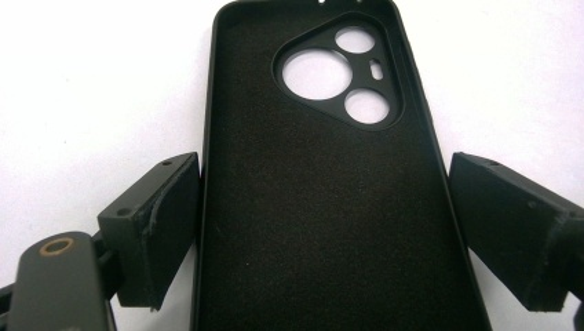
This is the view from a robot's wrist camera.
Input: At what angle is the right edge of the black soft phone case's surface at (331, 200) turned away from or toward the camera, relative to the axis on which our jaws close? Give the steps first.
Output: Normal (right, down, forward): (-0.02, -0.44, -0.90)
Line between the fingertips: (1.00, 0.01, 0.00)
Result: 1 deg toward
